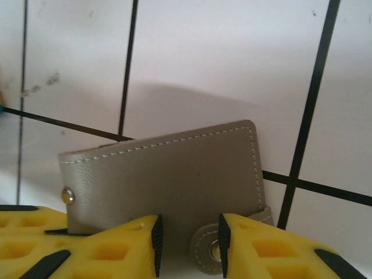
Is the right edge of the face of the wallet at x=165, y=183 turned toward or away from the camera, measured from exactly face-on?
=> Away
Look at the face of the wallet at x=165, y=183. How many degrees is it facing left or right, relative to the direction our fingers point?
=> 17 deg right
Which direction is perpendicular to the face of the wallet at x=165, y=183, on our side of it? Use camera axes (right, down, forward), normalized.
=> (0.26, 0.06, -0.96)
